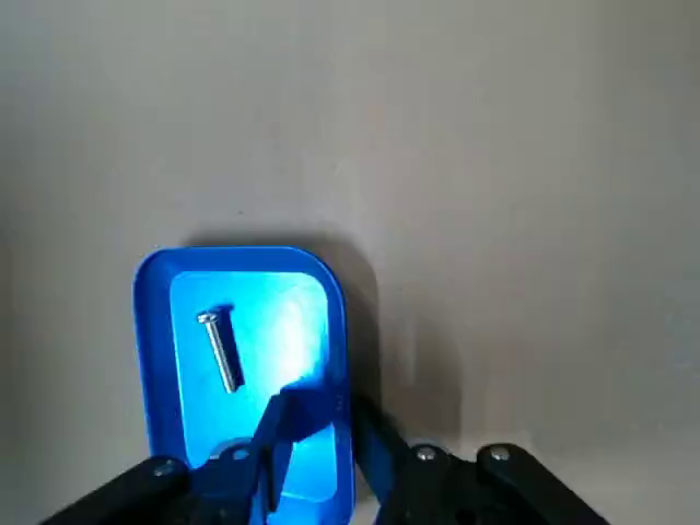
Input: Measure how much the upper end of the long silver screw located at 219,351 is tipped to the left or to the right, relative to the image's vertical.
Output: Left by 16 degrees.
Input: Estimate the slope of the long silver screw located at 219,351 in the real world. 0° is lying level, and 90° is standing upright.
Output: 4 degrees.
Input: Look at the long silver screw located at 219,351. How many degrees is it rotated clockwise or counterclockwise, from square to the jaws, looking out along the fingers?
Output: CCW by 12 degrees.
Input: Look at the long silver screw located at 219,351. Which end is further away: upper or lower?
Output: Lower.
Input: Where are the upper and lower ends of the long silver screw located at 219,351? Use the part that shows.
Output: 208,311 and 231,392
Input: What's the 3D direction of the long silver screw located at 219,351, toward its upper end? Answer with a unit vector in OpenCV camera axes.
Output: x=-0.22, y=-0.97, z=-0.14
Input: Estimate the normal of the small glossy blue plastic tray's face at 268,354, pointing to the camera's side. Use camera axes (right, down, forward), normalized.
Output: x=-0.33, y=0.13, z=-0.93
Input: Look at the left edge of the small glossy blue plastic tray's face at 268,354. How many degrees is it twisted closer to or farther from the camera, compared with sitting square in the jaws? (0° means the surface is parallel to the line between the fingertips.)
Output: Farther by 19 degrees.
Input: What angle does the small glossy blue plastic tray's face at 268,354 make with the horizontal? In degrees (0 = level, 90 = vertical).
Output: 1 degree.
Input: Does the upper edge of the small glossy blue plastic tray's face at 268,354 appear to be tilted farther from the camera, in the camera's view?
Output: No.
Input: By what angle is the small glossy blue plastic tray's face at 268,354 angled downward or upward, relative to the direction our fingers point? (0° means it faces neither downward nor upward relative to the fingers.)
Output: Down by 1 degree.
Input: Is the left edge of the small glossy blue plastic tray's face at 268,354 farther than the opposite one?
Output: Yes.
